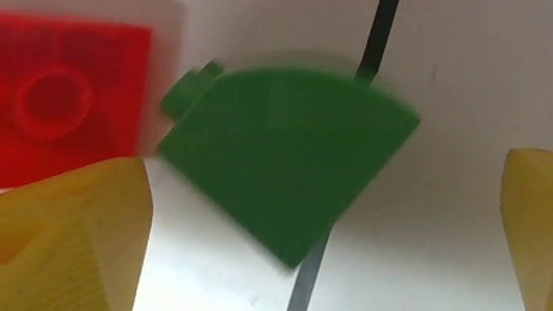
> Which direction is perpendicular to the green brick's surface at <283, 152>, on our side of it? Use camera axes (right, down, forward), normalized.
(-0.10, 0.29, -0.95)
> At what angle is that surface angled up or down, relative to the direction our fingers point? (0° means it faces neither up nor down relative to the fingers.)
Up by 27°.
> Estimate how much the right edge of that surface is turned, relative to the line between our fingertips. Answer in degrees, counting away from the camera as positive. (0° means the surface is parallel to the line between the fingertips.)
-2
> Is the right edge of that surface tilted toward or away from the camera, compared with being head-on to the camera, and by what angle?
Toward by 5°.
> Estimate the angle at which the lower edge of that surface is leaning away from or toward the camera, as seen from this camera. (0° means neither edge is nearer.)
Away by 17°.
